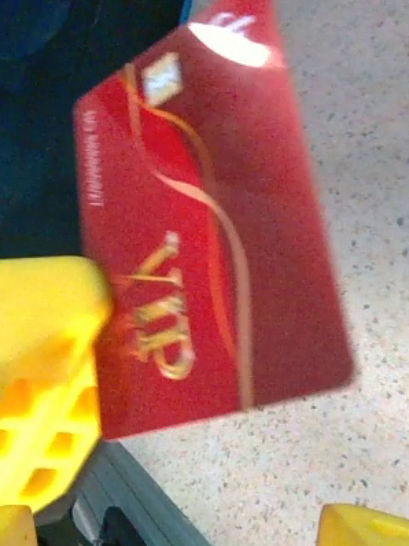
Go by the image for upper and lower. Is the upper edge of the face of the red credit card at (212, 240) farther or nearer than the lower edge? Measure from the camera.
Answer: farther
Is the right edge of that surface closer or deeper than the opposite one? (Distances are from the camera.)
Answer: closer
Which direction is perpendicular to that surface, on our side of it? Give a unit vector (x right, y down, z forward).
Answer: (-0.61, -0.23, -0.76)
